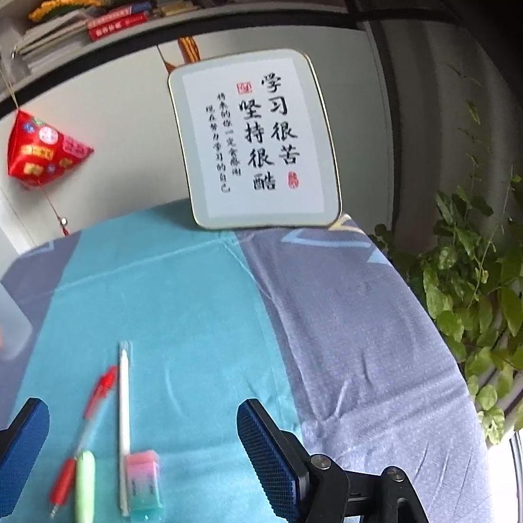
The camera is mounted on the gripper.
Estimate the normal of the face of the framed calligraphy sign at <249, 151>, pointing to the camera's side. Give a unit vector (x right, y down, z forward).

[-0.13, 0.18, -0.97]

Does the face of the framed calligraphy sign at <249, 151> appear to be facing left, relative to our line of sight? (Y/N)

Y

